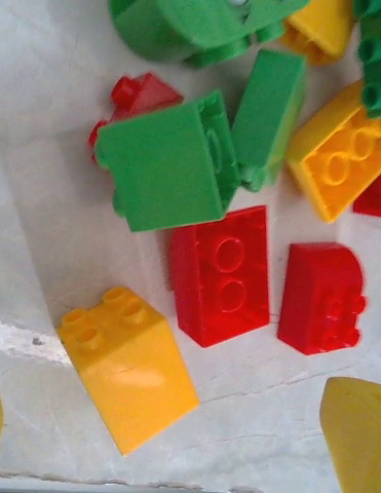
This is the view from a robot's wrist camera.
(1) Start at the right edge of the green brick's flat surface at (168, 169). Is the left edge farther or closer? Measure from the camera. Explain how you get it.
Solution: Normal (right, down, forward): x=-0.26, y=0.44, z=-0.86
Result: Farther
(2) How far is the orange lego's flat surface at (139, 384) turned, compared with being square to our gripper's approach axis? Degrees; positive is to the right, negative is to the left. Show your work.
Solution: Normal (right, down, forward): x=0.50, y=0.20, z=-0.84
Fingers: x=-0.08, y=-0.44, z=0.90
Result: 26
